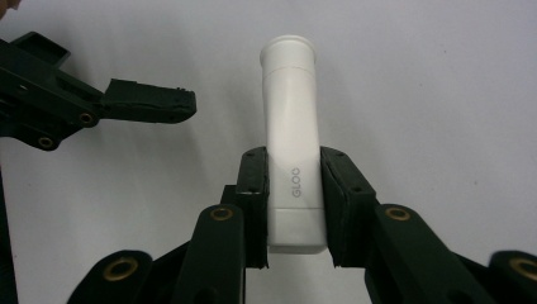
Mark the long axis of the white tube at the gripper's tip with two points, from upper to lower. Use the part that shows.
x=286, y=35 and x=299, y=254
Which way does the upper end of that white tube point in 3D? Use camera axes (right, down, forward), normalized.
x=-0.02, y=-0.93, z=0.36
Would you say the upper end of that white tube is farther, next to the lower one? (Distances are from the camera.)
yes
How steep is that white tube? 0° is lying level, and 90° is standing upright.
3°
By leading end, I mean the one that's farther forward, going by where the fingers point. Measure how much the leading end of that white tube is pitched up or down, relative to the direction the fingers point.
51° up
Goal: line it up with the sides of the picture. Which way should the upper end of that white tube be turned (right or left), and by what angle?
turn it 3° right
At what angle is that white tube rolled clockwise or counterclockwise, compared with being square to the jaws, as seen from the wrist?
2° counterclockwise
